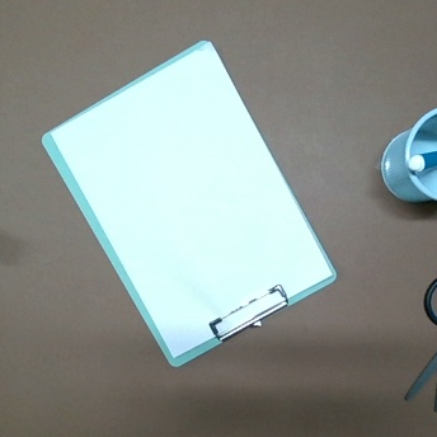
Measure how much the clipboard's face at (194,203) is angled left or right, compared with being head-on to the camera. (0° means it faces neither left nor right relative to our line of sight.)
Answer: Left by 8 degrees
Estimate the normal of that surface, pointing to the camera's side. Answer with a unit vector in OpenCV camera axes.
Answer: [-0.08, -0.06, -0.99]
